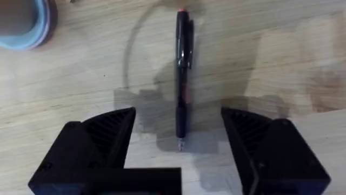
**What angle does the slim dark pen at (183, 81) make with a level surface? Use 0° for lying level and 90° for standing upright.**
0 degrees

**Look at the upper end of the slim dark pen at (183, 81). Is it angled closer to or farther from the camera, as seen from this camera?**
Closer to the camera

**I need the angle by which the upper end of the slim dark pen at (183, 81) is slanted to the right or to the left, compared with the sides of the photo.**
1 degree to the right

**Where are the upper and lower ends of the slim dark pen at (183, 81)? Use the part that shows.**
(184, 9) and (181, 150)

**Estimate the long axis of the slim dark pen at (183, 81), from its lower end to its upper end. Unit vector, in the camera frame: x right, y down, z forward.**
(0.01, -0.96, -0.26)

